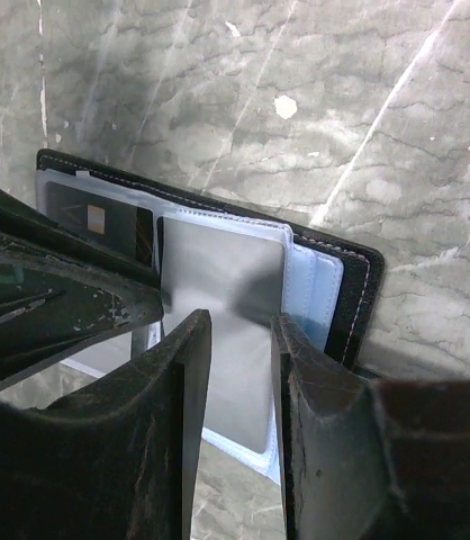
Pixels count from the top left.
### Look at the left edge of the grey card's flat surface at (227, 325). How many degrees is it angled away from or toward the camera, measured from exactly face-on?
35 deg away

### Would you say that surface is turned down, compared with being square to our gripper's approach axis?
no

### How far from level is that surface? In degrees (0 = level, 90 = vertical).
2 deg

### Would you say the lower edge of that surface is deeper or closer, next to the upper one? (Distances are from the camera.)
deeper

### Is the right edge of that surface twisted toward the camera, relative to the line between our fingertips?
yes

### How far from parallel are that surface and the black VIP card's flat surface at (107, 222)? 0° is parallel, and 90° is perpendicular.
2 deg

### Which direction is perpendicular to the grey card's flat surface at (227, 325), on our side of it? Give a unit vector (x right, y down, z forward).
(-0.53, 0.27, -0.81)

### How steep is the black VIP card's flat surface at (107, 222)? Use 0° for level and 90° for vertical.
3 deg

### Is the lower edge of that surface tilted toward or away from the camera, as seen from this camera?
away

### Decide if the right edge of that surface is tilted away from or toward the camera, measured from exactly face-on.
toward

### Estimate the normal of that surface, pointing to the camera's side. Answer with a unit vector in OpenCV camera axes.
(-0.51, 0.25, -0.82)

